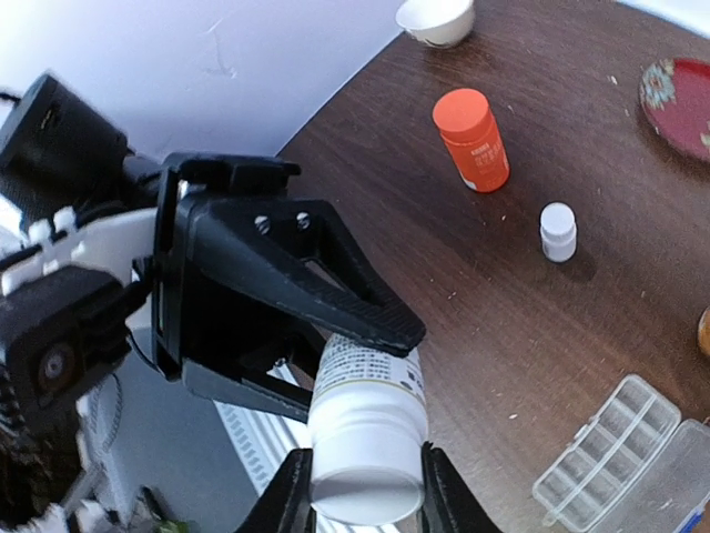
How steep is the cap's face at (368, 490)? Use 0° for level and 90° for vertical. 46 deg
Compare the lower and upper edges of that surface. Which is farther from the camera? lower
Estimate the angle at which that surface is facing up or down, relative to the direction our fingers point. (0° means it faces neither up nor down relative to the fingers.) 9 deg up
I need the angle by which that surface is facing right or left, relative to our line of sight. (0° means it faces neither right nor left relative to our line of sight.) 0 deg
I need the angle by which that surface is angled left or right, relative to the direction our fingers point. 1 deg left
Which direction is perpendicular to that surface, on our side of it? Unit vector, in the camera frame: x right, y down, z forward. x=-0.03, y=0.27, z=-0.96
